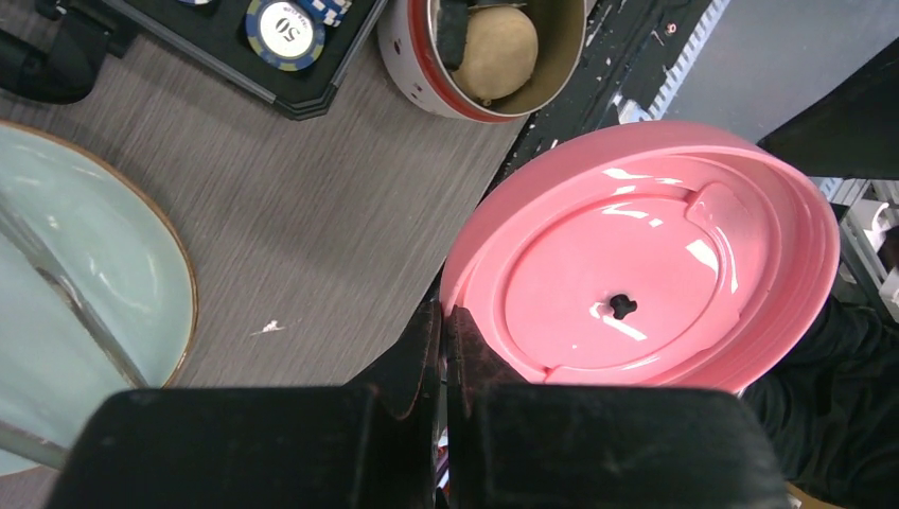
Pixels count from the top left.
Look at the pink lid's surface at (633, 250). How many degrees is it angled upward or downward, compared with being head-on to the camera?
37 degrees down
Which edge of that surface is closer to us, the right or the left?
left
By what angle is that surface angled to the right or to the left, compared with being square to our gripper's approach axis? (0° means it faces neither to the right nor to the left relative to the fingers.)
7 degrees right
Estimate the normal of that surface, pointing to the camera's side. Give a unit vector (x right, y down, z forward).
(0.12, 0.55, -0.83)
